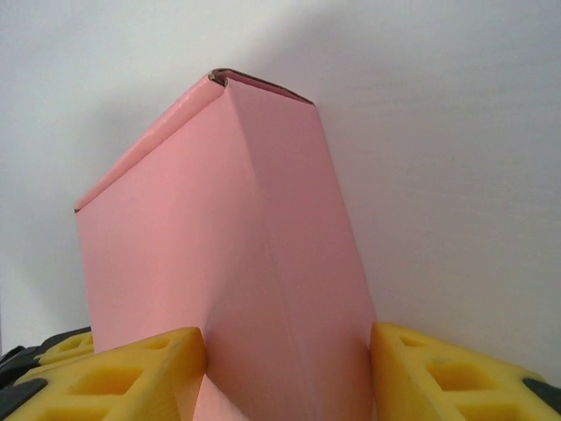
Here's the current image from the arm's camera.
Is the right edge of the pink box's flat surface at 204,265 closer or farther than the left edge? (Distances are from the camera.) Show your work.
Normal (right, down, forward): x=-0.66, y=0.08, z=-0.75
Result: Closer.

